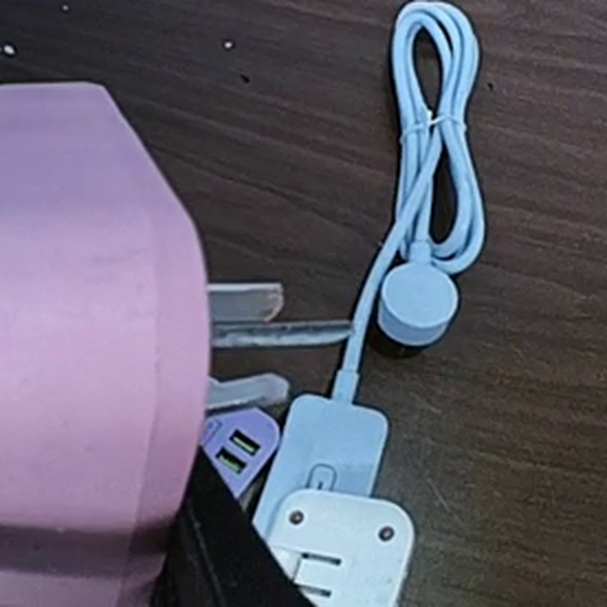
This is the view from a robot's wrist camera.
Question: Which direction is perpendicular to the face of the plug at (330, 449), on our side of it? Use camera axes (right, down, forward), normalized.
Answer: [0.11, -0.38, -0.92]

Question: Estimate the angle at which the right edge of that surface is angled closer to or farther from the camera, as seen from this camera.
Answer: 9 degrees farther

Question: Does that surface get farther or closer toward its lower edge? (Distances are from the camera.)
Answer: closer

